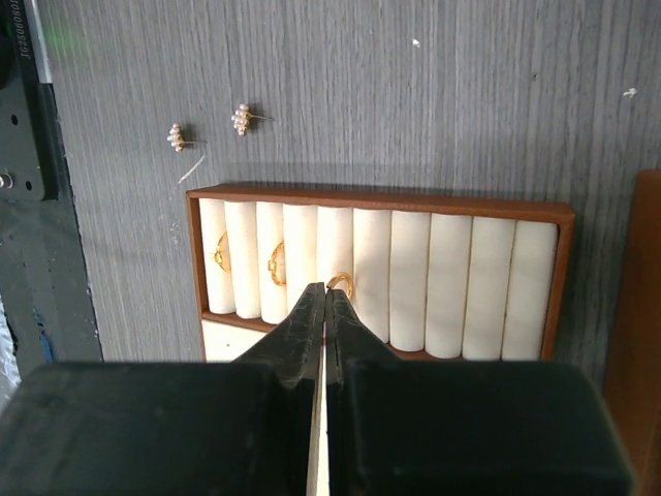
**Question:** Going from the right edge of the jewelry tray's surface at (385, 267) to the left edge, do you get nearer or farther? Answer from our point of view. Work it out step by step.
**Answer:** Normal (right, down, forward): [-0.40, 0.25, -0.88]
Result: farther

